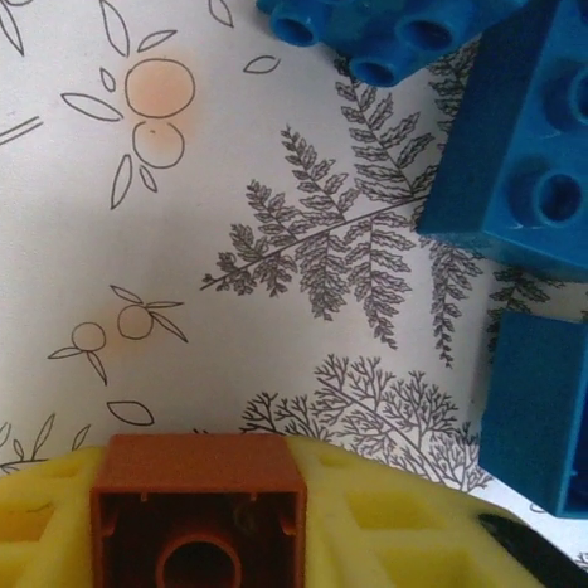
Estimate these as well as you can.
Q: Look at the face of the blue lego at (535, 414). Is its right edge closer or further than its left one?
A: closer
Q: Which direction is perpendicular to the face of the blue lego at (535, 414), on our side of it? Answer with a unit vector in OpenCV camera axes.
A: [-0.95, -0.10, -0.30]
